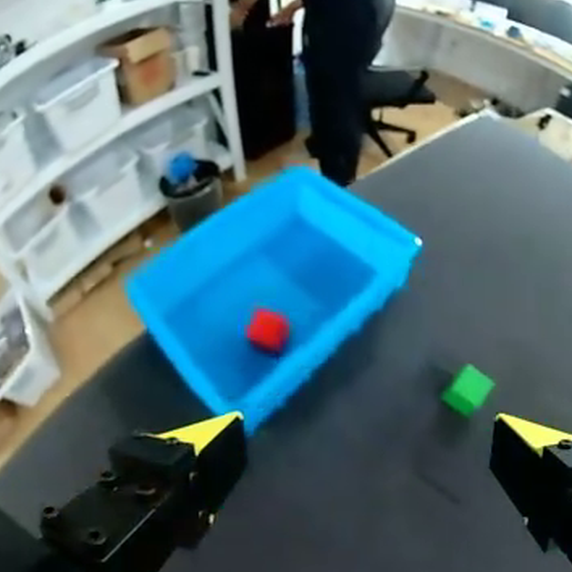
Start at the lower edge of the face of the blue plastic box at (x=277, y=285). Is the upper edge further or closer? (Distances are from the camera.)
further
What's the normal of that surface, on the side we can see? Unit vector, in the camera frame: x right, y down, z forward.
(-0.06, -0.55, -0.83)
